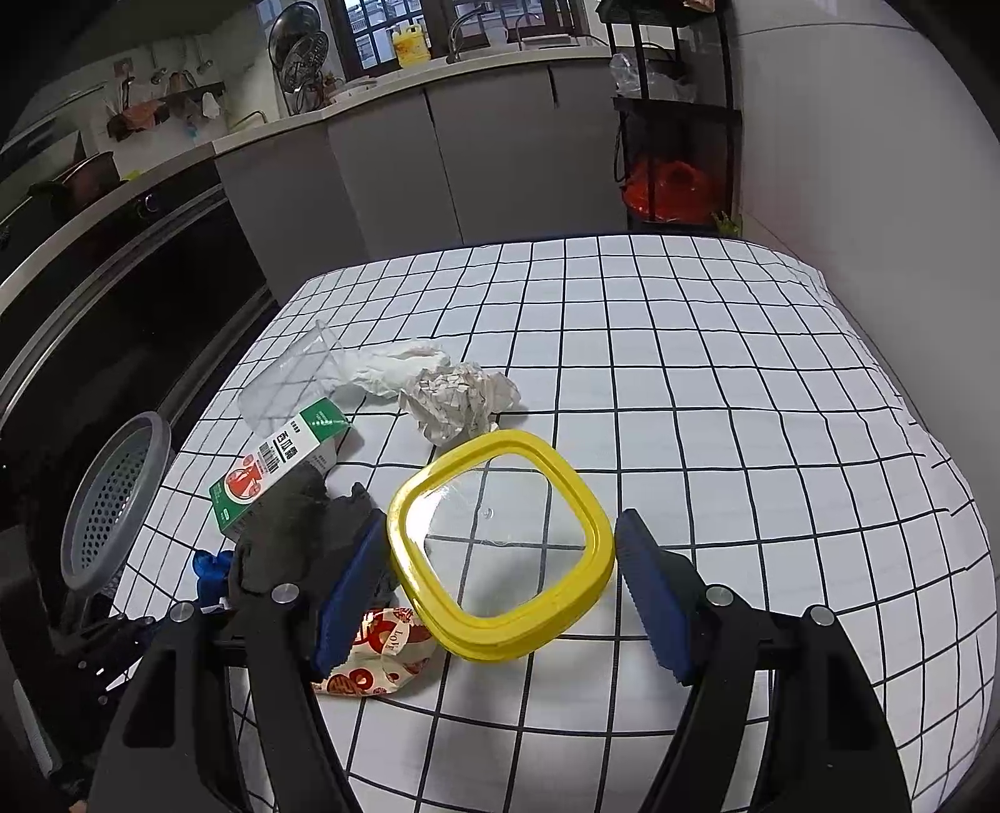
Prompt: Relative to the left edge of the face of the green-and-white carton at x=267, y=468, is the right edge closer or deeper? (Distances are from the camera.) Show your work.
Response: Normal (right, down, forward): (-0.17, -0.70, -0.70)
Result: closer

